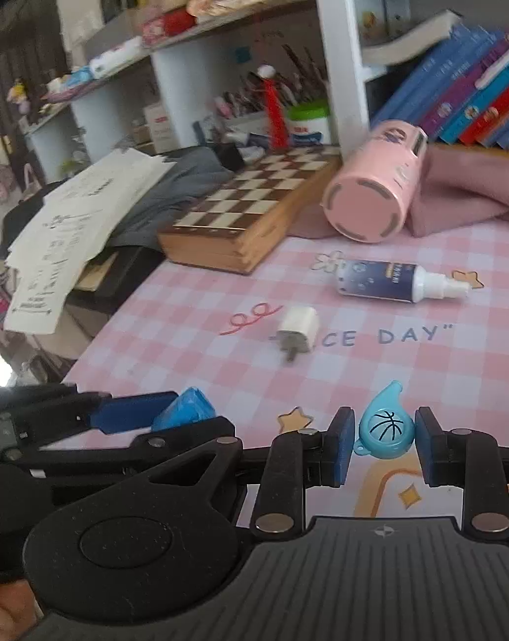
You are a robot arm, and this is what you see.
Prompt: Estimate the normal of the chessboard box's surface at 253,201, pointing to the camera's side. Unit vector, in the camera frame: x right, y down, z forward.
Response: x=-0.32, y=-0.71, z=-0.63

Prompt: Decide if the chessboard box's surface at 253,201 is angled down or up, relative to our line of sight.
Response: up

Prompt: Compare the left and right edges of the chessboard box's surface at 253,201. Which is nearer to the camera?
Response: the right edge

